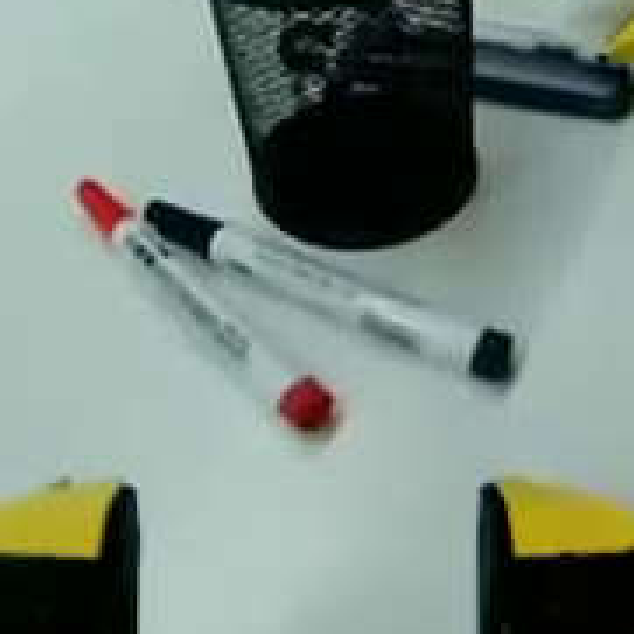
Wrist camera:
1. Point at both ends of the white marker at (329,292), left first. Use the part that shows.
(147,208) and (514,369)
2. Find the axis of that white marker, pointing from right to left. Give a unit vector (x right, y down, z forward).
[-0.83, -0.39, 0.40]
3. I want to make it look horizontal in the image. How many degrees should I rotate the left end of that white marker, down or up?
Turn it down by 24 degrees.
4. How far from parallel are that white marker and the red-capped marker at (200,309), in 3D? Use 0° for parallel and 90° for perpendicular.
15 degrees.
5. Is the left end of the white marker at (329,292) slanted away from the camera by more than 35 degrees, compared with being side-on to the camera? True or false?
False.
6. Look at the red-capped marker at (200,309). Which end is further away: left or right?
Left.
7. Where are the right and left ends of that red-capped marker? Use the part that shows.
(327,429) and (79,183)
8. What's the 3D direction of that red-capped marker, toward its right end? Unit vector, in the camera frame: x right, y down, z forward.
[0.67, 0.56, -0.49]
